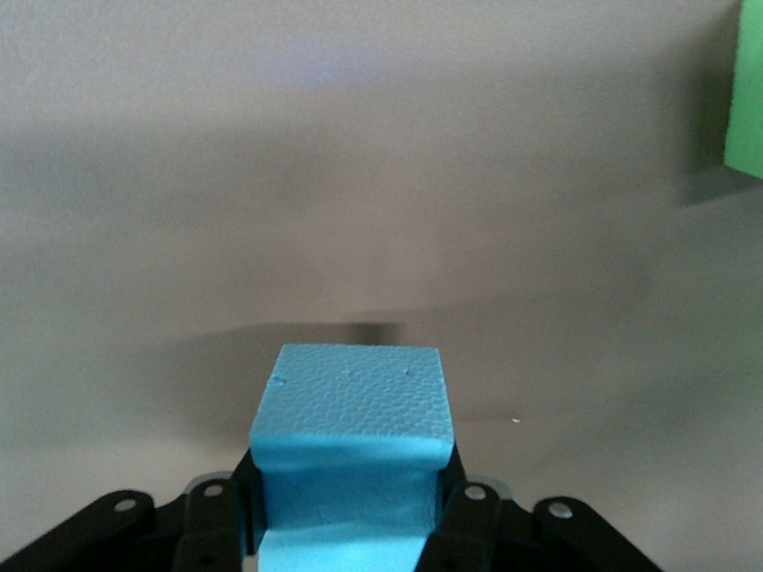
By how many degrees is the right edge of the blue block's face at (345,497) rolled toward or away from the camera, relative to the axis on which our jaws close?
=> 1 degree away
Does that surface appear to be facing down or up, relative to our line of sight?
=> Down
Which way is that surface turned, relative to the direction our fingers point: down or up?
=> Down
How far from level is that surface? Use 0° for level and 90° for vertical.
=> 10 degrees
